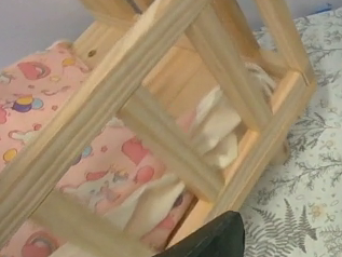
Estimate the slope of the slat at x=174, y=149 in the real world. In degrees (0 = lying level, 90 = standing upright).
90°

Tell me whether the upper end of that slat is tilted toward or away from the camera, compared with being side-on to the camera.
toward

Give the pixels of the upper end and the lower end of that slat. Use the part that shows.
x=126, y=98 and x=219, y=196

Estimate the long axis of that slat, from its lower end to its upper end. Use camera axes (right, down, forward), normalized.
x=-0.47, y=-0.55, z=-0.69

